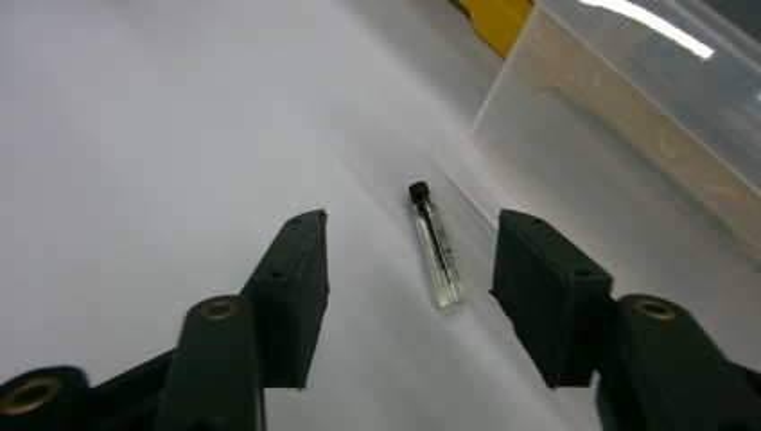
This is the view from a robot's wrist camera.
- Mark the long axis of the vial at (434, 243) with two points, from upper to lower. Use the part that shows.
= (416, 182) and (453, 305)
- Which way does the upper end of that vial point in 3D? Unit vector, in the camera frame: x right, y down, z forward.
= [-0.23, -0.89, 0.38]
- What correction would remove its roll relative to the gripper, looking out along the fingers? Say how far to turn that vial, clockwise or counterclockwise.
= turn it CW by 17 deg
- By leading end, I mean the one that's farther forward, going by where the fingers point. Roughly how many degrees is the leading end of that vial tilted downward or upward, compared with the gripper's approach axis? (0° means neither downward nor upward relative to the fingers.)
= up by 49 deg
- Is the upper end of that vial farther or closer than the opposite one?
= farther
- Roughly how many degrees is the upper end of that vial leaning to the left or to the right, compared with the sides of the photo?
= left by 17 deg
